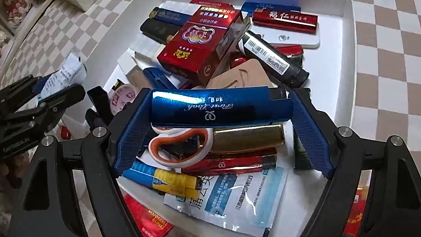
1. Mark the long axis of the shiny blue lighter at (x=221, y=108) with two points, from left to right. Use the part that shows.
(x=149, y=108) and (x=293, y=102)
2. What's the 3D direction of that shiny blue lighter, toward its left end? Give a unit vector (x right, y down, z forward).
(-1.00, 0.04, 0.04)
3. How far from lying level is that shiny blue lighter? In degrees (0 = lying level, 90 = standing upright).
16°
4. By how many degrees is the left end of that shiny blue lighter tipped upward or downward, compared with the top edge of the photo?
Down by 3°
